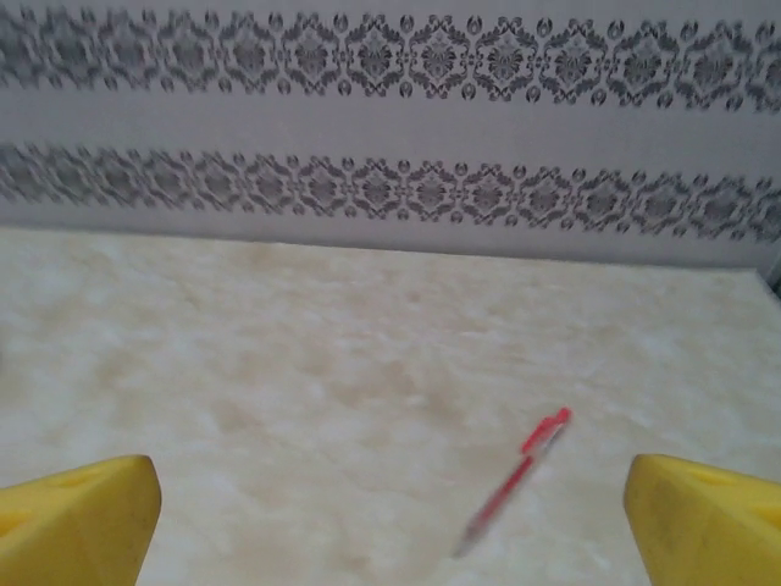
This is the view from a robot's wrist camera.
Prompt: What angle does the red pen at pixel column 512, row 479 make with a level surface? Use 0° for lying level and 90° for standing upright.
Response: 2°.

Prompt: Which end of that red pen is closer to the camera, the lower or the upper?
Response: Lower.

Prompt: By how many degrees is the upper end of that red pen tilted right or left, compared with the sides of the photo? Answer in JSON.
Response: {"direction": "right", "degrees": 36}

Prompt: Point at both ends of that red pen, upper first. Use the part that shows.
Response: column 565, row 407 and column 456, row 556

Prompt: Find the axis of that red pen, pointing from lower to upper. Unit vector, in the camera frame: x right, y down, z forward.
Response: (0.66, -0.50, 0.56)

